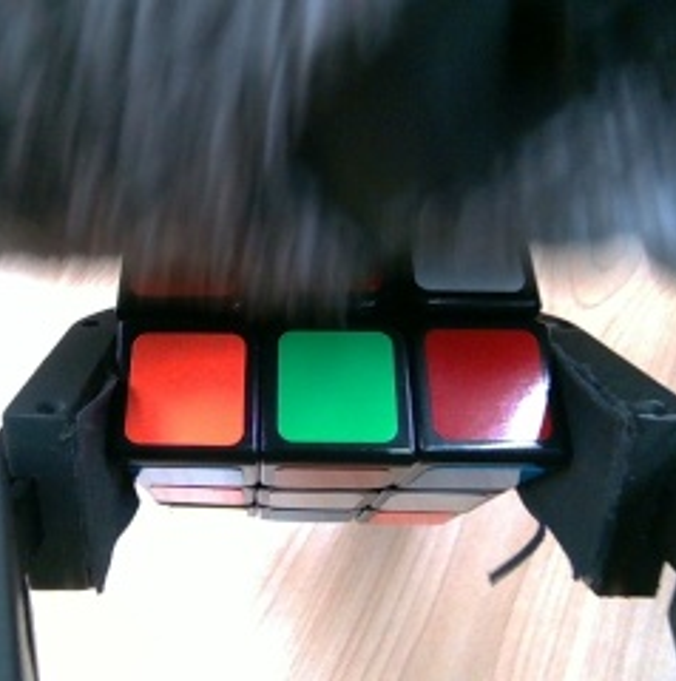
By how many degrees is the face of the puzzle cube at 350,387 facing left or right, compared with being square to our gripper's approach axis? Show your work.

Normal (right, down, forward): [0.09, -0.33, -0.94]
Fingers: [-0.13, -0.30, 0.95]
Result: 2 degrees left.

